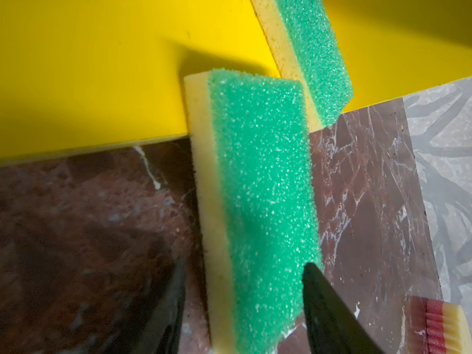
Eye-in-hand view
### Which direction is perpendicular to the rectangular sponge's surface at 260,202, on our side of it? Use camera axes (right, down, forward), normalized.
(0.68, 0.03, -0.74)

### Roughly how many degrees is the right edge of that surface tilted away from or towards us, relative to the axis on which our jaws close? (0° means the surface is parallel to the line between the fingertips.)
away from us by 44 deg

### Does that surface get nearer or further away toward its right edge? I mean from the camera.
further away

